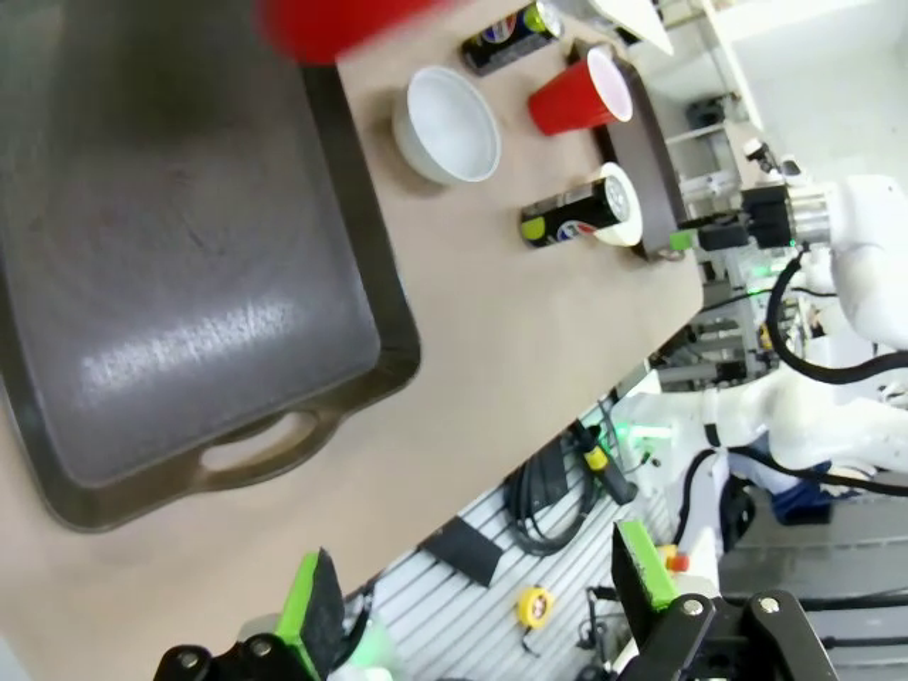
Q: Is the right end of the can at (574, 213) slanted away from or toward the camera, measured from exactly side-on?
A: toward the camera
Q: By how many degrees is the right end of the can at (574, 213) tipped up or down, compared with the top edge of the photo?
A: up by 18 deg
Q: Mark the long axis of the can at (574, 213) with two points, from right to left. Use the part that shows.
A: (628, 195) and (520, 231)
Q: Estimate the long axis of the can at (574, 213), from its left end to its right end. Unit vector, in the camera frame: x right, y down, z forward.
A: [0.70, -0.14, -0.70]
